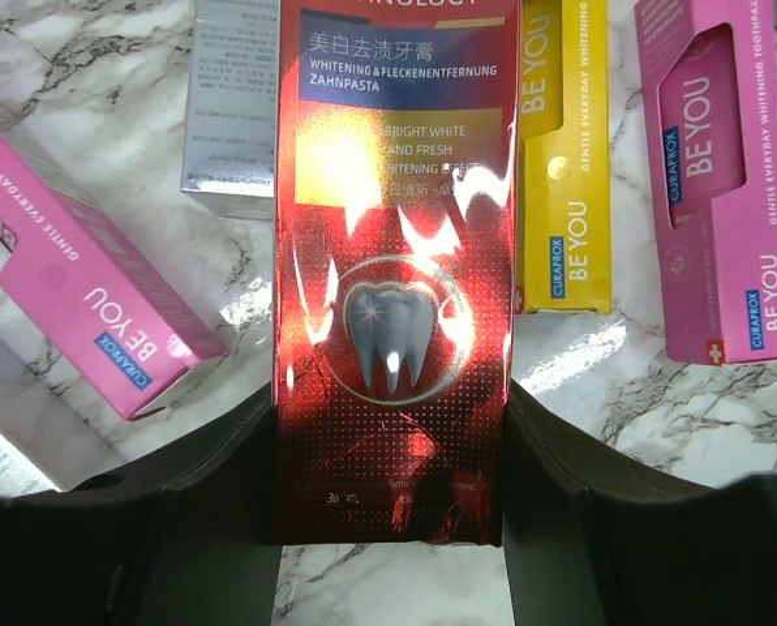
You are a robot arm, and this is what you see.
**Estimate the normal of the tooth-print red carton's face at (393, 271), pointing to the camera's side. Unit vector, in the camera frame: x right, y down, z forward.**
x=0.01, y=-0.02, z=-1.00

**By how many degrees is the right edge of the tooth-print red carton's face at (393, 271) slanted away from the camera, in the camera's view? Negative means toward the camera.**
1

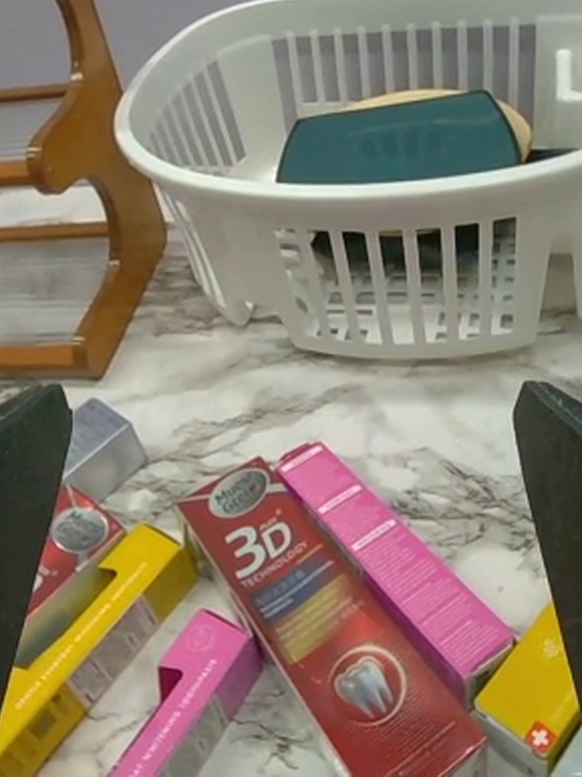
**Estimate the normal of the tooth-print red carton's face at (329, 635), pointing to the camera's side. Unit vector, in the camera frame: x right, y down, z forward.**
x=-0.17, y=-0.72, z=-0.68

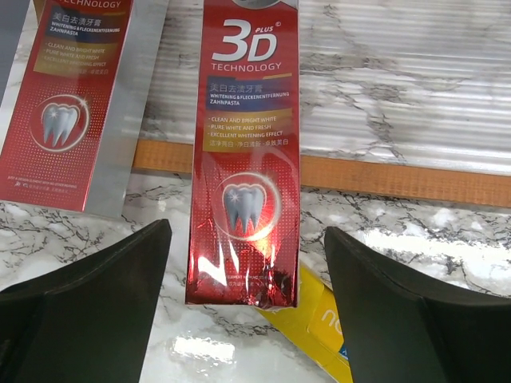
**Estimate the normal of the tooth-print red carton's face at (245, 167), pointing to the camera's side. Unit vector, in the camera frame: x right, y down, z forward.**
x=-0.06, y=-0.18, z=-0.98

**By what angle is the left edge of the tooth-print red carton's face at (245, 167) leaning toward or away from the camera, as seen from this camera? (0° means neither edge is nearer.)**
5° away

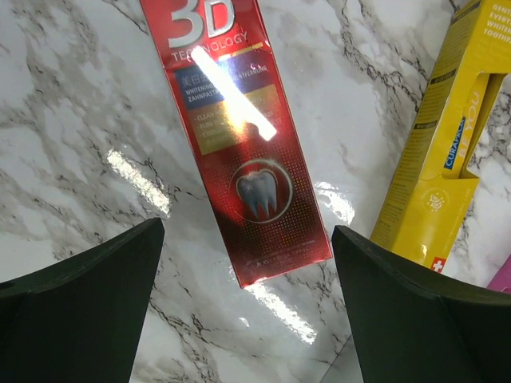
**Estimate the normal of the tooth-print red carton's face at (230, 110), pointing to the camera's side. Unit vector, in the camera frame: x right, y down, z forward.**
x=0.03, y=0.11, z=-0.99

